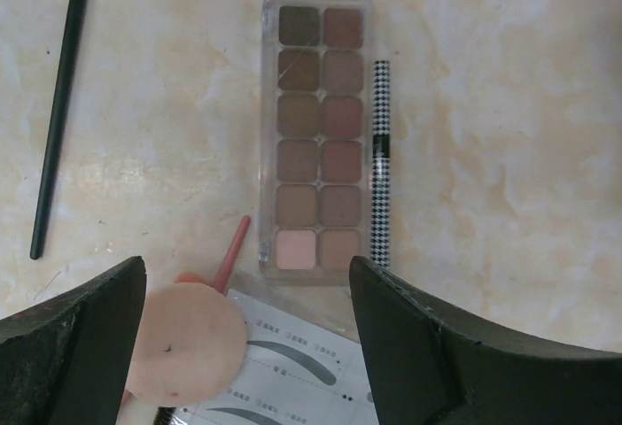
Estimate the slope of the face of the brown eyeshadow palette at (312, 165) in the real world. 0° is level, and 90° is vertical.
1 deg
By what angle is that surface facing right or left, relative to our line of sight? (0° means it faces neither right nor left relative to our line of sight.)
Right by 11 deg
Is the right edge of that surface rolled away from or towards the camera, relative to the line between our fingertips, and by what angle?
Away by 3 deg
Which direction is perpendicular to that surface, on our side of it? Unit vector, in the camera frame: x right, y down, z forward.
(0.19, 0.04, -0.98)
